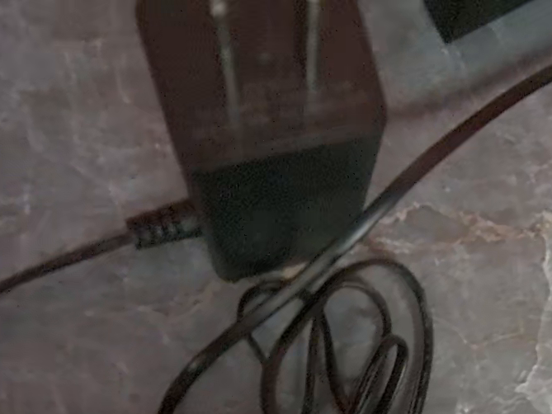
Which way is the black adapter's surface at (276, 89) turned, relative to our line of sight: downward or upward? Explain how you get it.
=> Normal (right, down, forward): [0.02, -0.29, -0.96]
Result: up
